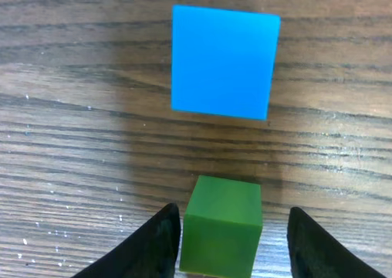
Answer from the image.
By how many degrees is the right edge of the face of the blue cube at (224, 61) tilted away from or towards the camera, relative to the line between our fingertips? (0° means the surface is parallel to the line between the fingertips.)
towards by 4°

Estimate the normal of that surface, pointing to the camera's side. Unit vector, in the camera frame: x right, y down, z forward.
[-0.21, 0.30, -0.93]

